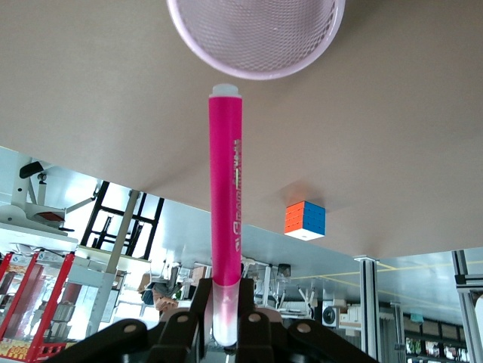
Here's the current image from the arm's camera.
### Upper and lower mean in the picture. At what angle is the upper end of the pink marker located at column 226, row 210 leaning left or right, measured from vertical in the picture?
0 deg

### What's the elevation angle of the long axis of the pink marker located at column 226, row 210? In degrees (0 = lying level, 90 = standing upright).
50 deg

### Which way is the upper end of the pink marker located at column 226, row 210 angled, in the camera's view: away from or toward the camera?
toward

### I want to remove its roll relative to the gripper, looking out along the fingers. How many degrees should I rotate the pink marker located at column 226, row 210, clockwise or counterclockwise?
turn it counterclockwise by 2 deg

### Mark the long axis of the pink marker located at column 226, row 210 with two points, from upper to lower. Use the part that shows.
column 226, row 84 and column 225, row 346

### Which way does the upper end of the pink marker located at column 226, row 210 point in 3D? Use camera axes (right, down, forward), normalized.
[0.02, -0.97, -0.24]

